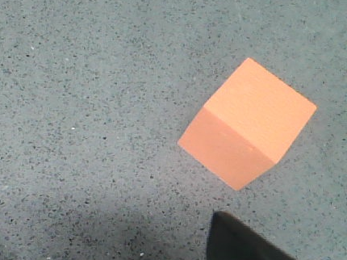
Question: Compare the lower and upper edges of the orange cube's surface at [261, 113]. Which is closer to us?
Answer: Lower

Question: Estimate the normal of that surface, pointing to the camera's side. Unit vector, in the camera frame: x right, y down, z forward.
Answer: [0.29, -0.44, -0.85]

